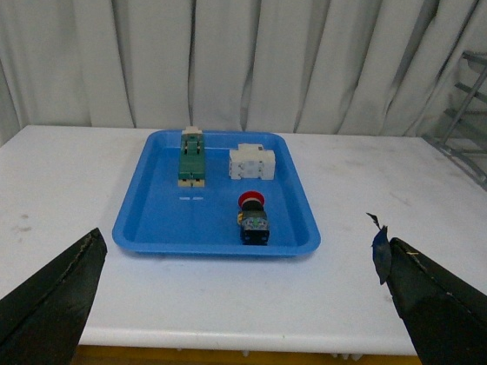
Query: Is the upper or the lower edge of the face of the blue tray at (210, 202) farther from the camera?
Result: The upper edge
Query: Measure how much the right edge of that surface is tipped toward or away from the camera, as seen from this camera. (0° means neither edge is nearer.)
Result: 1° away from the camera
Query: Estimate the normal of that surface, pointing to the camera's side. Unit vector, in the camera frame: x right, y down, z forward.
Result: (0.06, -0.82, -0.56)
